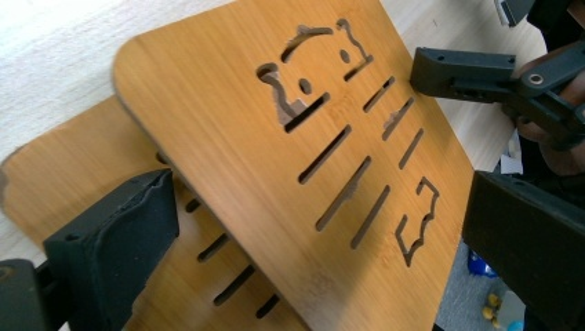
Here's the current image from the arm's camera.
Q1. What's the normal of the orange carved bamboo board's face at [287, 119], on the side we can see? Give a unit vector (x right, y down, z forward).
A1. [0.58, -0.21, -0.79]

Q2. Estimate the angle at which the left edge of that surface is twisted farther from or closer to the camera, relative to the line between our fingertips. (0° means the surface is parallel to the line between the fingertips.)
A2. 35° closer

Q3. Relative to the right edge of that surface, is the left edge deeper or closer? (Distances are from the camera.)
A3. closer

